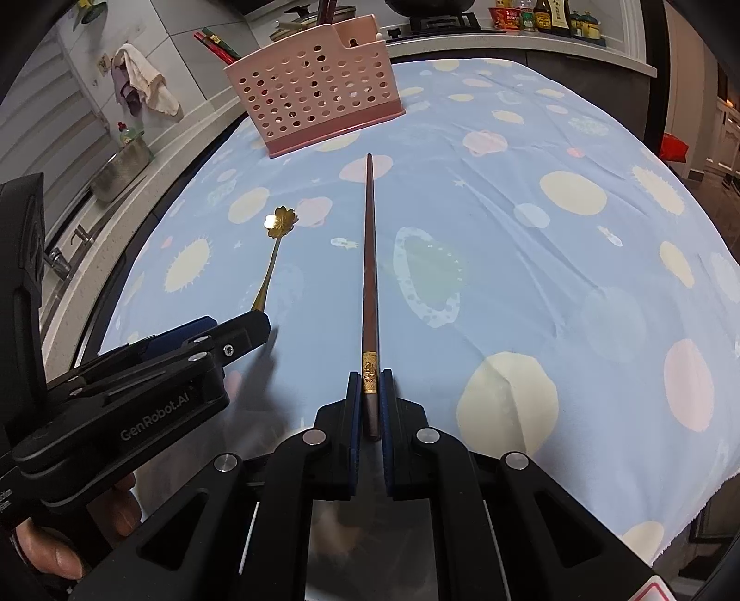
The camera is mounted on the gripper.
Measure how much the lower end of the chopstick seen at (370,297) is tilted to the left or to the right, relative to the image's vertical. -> 0 degrees.
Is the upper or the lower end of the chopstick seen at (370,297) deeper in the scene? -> The upper end.
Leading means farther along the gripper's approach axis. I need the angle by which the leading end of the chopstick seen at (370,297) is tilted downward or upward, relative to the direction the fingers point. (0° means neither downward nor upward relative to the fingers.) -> 40 degrees upward.
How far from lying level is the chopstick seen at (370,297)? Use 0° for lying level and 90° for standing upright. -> 2 degrees.
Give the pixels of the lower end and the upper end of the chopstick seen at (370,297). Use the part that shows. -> (371,441) and (369,154)
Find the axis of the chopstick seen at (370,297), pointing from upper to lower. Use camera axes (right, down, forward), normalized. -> [0.00, 0.80, -0.60]
